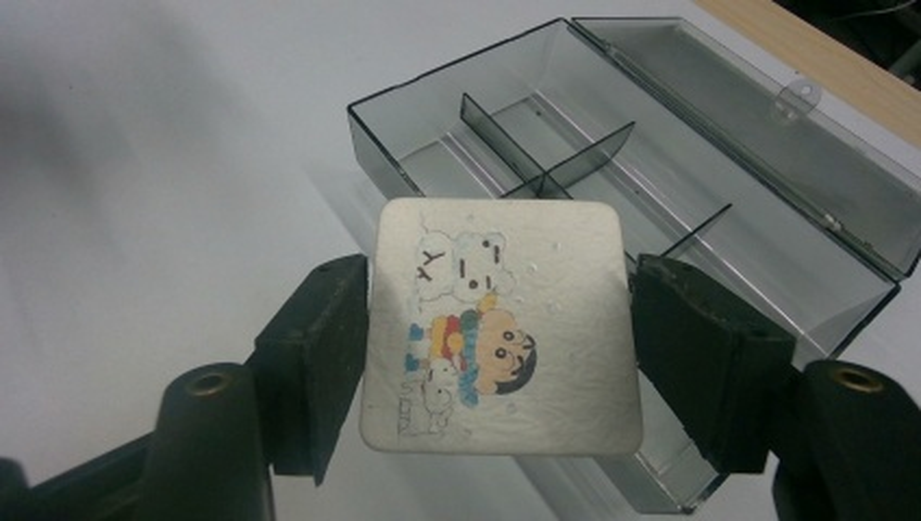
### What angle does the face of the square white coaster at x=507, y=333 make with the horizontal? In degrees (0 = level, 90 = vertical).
10 degrees.

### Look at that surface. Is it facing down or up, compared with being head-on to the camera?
Up.

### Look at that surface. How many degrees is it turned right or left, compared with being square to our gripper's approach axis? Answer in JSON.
{"direction": "none", "degrees": 0}

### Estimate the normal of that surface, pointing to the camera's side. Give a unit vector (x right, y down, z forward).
[0.01, -0.35, -0.94]

